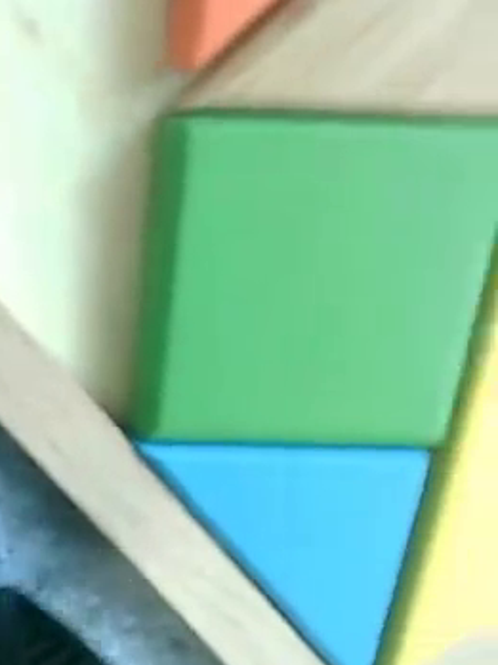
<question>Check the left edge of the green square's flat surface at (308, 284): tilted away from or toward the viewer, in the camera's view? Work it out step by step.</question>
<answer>Normal (right, down, forward): x=0.32, y=0.27, z=-0.91
Result: Toward the viewer</answer>
